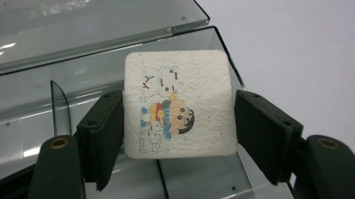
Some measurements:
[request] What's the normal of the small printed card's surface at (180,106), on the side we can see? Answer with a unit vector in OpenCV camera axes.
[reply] [0.08, -0.16, -0.98]
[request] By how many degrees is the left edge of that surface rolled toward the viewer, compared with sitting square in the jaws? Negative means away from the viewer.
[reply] 0
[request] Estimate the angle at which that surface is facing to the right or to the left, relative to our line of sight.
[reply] right by 5 degrees
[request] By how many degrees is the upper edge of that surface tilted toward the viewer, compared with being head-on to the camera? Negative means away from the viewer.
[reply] -7
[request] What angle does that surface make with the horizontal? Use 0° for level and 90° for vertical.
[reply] 12 degrees
